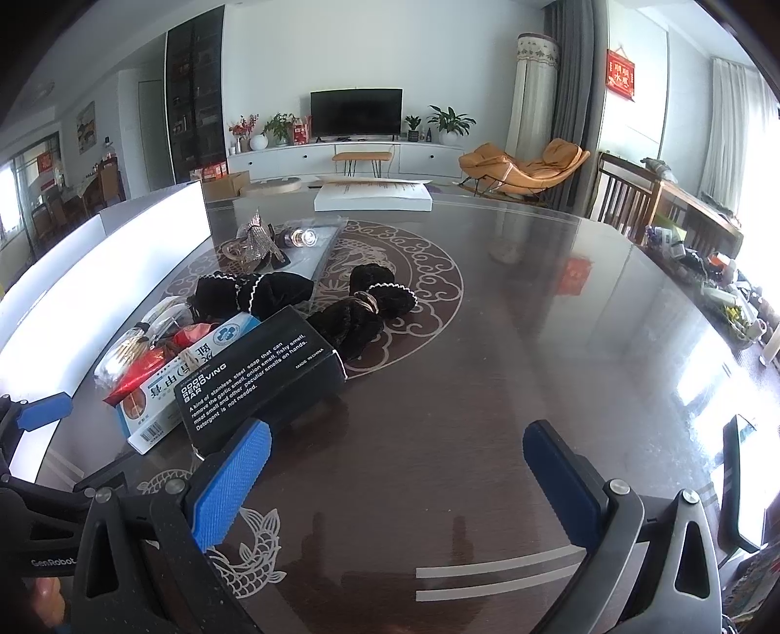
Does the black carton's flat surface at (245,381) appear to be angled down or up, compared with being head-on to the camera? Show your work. Normal (right, down, forward): [-0.09, -0.69, -0.72]
Result: Up
